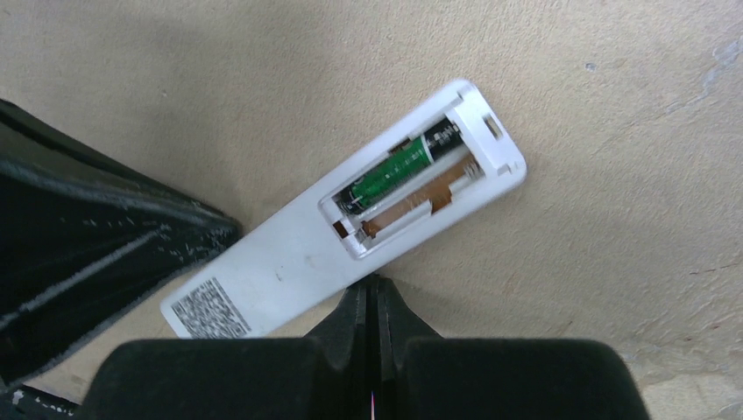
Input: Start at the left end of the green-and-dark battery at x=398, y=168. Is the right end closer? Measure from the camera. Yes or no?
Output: Yes.
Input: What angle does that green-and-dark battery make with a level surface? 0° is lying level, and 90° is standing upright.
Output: 1°.
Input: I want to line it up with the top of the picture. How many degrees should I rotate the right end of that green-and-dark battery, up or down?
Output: Turn it down by 35°.
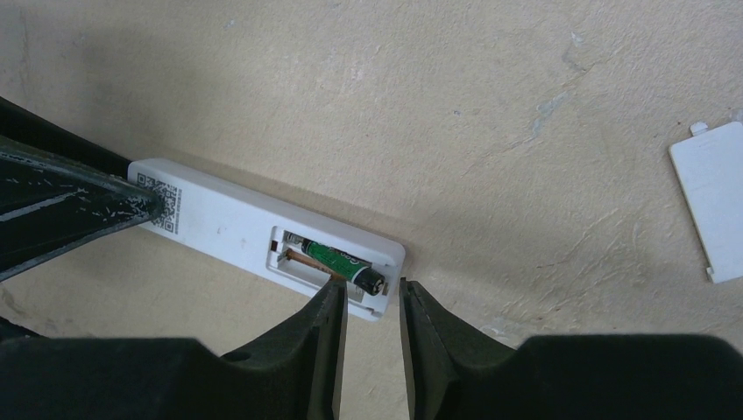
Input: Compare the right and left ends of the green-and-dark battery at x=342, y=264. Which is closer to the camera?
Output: Right.
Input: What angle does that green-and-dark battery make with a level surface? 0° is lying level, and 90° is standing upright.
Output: 15°.
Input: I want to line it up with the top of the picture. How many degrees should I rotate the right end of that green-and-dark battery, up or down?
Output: Turn it up by 29°.
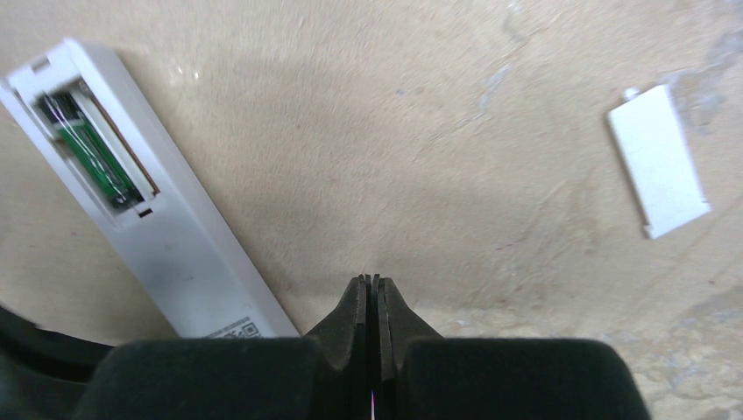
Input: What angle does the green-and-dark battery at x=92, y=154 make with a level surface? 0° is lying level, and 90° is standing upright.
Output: 0°.
